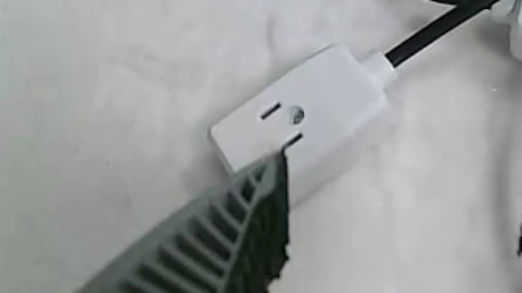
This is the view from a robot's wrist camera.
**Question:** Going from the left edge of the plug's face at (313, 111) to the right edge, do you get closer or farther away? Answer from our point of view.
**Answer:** closer

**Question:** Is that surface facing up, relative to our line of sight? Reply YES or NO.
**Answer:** YES

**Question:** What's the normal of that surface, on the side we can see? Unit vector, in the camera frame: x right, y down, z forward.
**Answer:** [-0.23, -0.31, -0.92]

